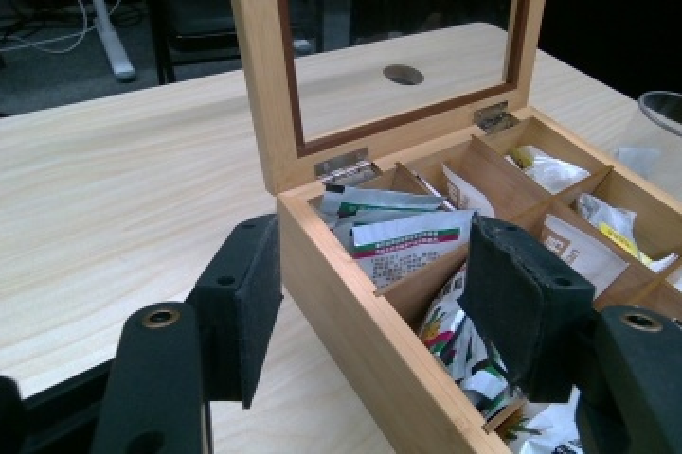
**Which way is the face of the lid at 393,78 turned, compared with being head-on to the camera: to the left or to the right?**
Right

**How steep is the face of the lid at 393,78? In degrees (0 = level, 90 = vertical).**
62°

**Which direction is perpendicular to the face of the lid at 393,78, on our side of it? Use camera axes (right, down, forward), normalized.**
x=0.55, y=0.26, z=-0.80

